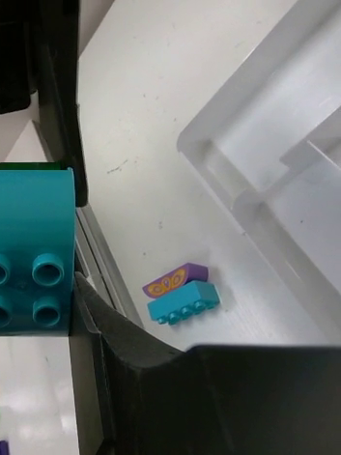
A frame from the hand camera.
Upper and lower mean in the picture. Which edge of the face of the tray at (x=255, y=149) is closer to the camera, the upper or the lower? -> Lower.
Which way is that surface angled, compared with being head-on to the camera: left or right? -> Left.
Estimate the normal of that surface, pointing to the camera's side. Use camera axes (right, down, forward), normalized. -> x=-0.63, y=-0.21, z=-0.75
